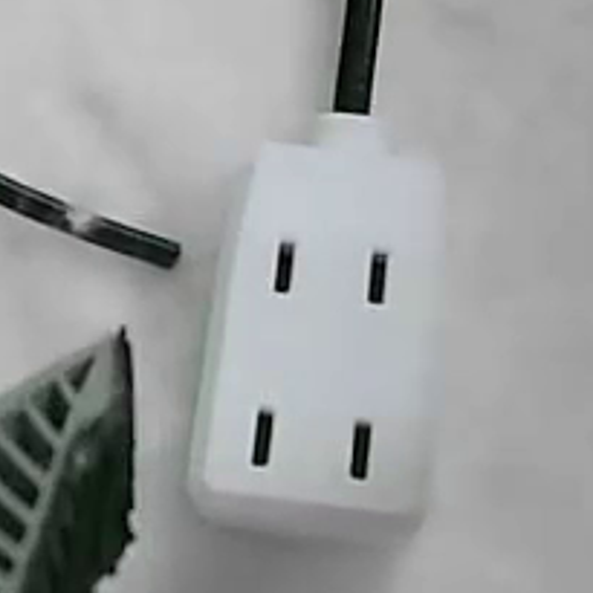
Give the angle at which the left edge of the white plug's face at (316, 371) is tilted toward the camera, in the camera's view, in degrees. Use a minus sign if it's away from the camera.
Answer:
-1
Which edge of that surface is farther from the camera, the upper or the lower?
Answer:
upper
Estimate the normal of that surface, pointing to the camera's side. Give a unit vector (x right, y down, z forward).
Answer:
x=-0.03, y=-0.26, z=-0.97
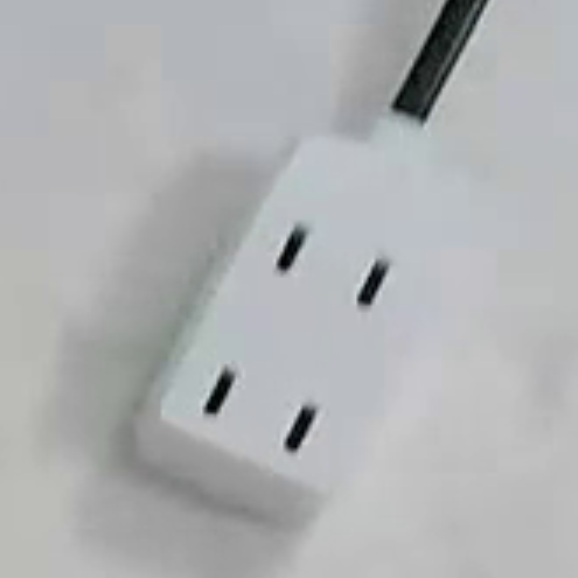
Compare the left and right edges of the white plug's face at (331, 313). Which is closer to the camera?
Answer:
left
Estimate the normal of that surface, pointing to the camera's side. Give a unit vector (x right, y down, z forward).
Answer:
x=0.18, y=-0.37, z=-0.91
